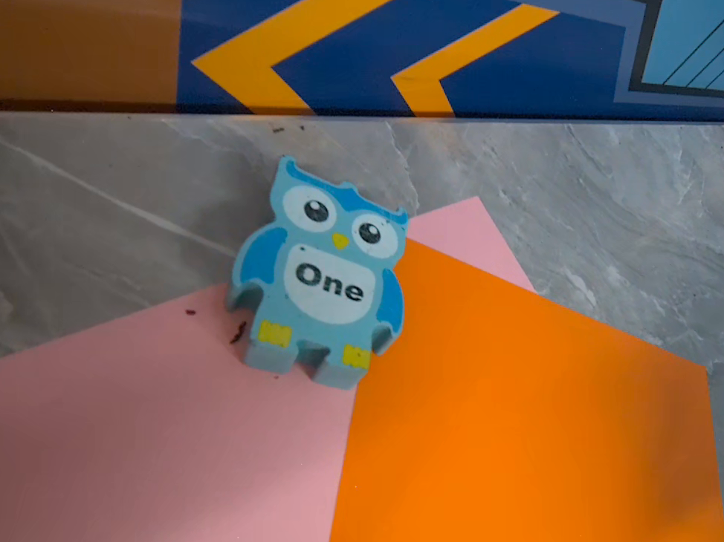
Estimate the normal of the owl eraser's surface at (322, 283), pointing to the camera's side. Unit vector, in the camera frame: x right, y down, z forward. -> (0.32, -0.46, -0.83)
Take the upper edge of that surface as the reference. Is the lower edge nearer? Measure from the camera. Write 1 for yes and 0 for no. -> 1
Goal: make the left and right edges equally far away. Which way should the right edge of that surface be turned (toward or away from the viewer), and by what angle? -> turn it 17 degrees toward the viewer
